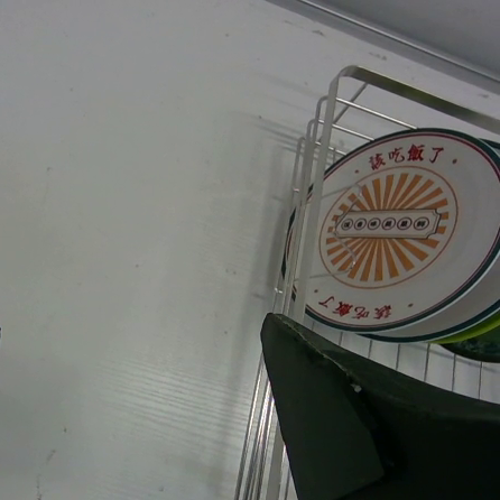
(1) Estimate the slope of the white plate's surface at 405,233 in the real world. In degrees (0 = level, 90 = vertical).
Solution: 63°
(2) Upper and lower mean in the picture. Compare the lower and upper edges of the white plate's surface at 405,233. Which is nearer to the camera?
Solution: Lower
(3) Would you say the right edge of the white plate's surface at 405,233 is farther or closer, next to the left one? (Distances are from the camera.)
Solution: Closer
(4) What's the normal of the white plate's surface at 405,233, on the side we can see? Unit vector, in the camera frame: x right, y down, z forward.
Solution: x=-0.63, y=-0.43, z=-0.65
